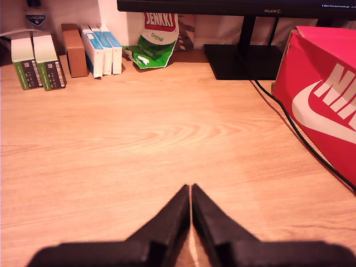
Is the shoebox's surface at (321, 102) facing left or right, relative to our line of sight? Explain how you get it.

Normal (right, down, forward): x=-0.98, y=0.00, z=-0.19
Result: left

